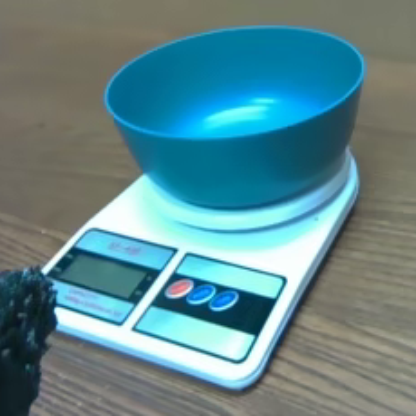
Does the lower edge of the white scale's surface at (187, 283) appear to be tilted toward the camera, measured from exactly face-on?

Yes

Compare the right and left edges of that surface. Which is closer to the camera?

Right

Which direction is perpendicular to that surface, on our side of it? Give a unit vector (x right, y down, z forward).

[-0.21, -0.73, -0.66]

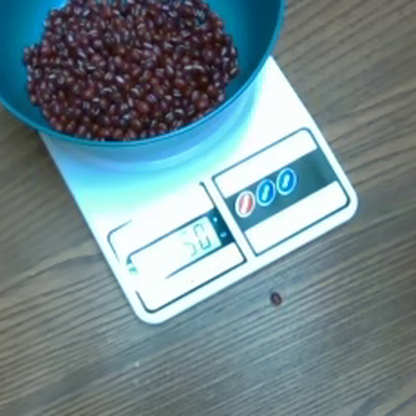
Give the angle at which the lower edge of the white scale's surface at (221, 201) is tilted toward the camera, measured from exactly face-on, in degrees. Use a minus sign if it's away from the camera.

9

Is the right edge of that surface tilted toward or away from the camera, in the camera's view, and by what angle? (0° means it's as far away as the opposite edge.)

6 deg away

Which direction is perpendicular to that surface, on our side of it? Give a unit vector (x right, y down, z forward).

[0.07, -0.15, -0.99]

